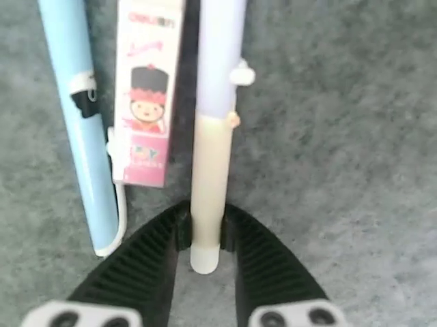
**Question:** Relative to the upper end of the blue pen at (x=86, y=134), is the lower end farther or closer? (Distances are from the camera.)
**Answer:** farther

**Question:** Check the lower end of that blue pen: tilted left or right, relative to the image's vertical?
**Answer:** right

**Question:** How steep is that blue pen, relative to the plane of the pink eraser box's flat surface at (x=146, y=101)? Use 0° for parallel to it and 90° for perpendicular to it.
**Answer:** 1 deg

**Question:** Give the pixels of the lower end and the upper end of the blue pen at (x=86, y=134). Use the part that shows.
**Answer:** (x=109, y=254) and (x=60, y=0)

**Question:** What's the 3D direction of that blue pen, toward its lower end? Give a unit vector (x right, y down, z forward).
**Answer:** [-0.01, 0.90, 0.44]

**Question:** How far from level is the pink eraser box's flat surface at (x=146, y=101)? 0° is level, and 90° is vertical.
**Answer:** 1 deg

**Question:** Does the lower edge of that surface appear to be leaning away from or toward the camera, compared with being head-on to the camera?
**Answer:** away

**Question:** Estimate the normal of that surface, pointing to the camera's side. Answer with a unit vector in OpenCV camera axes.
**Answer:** [-0.01, 0.43, -0.90]

